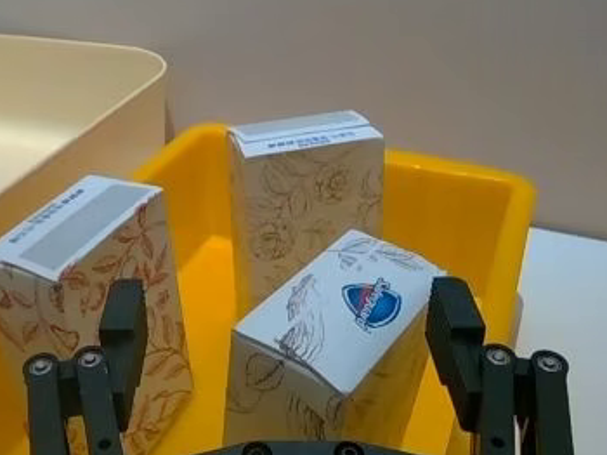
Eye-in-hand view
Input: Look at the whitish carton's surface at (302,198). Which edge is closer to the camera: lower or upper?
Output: The upper edge.
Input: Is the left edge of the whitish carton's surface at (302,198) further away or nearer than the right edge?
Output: Nearer.
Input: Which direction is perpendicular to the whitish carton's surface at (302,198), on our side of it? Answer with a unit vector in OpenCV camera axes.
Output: [0.32, 0.48, -0.82]
